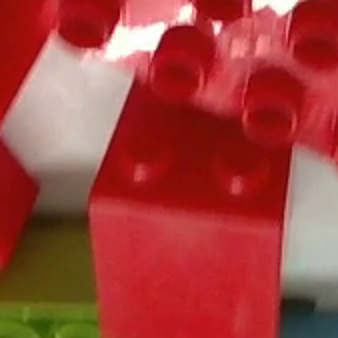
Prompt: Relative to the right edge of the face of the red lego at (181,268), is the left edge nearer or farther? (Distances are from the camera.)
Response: Farther.

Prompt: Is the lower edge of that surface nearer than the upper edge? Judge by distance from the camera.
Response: No.

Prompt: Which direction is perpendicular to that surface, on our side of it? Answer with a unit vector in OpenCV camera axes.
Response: (-0.21, 0.73, -0.65)

